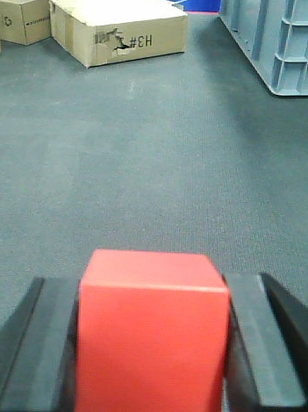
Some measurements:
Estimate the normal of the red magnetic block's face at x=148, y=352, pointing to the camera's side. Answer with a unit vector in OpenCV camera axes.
x=0.04, y=0.20, z=-0.98
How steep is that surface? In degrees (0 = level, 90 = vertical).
63°
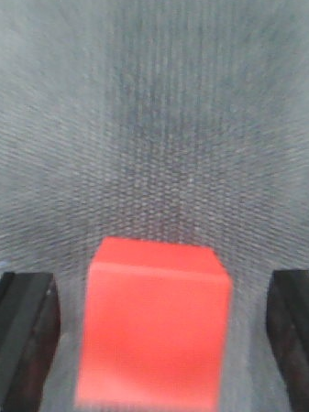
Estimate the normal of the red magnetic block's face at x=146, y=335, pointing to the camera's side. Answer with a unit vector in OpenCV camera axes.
x=-0.02, y=0.07, z=-1.00
